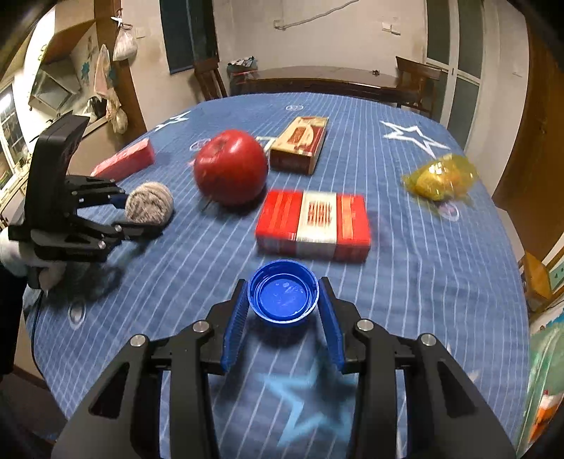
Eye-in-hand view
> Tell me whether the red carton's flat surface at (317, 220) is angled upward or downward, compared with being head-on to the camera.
Up.
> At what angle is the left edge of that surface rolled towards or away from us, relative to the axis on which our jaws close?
4 deg away.
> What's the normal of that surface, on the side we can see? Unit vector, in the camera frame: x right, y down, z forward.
(-0.07, -0.67, -0.74)
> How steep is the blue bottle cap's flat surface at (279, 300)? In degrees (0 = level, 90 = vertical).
2 deg.
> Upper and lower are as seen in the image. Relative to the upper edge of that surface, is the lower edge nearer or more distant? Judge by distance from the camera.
Nearer.
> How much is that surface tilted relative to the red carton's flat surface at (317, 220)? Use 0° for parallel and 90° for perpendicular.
1 deg.
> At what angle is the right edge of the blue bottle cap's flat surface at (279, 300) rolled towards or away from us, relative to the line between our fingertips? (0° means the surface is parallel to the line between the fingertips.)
2 deg towards.
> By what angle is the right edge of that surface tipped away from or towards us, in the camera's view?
3 deg towards.
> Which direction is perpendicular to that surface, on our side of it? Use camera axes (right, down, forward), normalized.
(-0.04, -0.67, -0.74)
